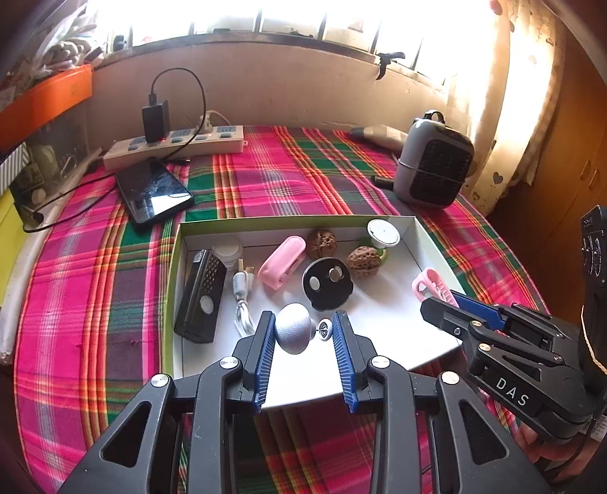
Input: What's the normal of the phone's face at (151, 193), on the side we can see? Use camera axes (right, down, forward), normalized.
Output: [0.18, -0.67, -0.73]
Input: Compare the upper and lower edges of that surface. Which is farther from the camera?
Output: Upper
